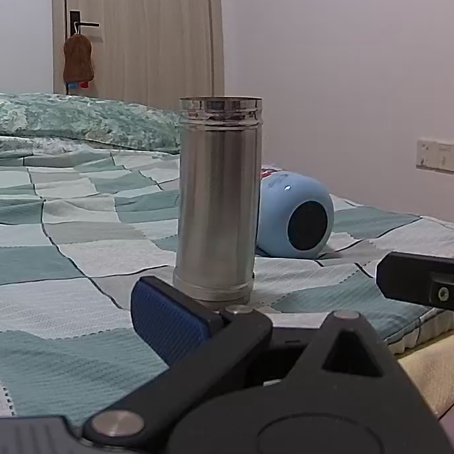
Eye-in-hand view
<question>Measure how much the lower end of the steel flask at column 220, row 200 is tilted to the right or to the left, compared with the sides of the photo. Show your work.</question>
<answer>Ends: lower column 208, row 303; upper column 224, row 96
Result: 4 degrees left</answer>
